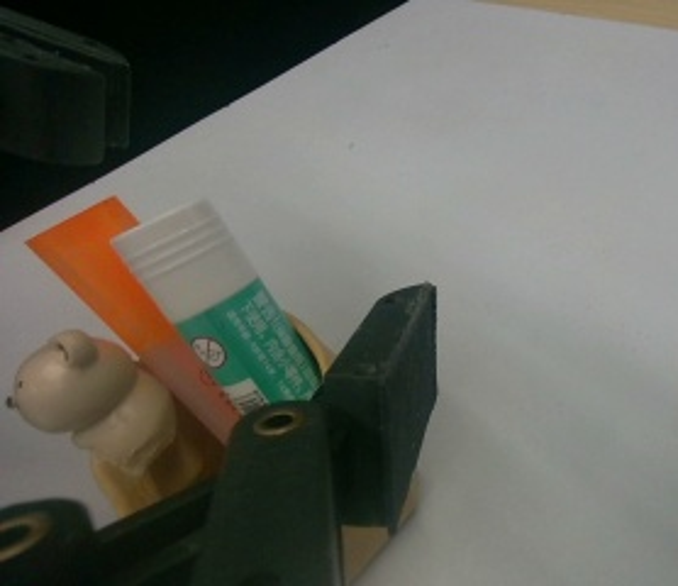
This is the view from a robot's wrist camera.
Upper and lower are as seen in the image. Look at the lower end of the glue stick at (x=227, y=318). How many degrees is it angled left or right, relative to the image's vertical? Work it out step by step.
Ends: lower (x=288, y=411); upper (x=160, y=217)
Result: 33 degrees right.
